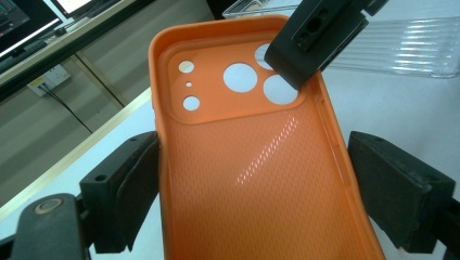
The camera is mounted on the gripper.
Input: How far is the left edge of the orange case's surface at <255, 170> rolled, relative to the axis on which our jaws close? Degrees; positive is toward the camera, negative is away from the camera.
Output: 1
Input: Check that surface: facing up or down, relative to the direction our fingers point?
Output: up
